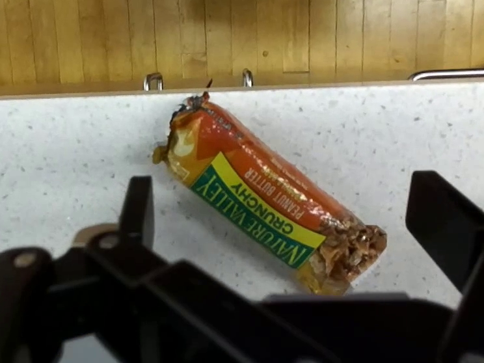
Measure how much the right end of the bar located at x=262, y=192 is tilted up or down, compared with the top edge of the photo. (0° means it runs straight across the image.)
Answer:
40 degrees down
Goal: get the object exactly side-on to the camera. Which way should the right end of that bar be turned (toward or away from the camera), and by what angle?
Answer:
Turn it 9 degrees toward the camera
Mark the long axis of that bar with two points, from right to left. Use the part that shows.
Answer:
x=363, y=275 and x=170, y=116
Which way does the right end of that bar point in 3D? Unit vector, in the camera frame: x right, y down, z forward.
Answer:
x=0.77, y=0.63, z=0.10
